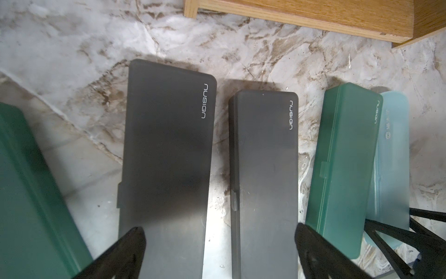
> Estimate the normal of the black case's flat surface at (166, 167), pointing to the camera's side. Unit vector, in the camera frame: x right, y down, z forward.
x=0.31, y=0.02, z=-0.95
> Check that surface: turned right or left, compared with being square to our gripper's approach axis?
right
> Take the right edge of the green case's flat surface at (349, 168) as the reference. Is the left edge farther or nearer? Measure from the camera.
nearer
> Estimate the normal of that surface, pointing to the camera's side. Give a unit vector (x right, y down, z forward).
x=0.29, y=0.01, z=-0.96
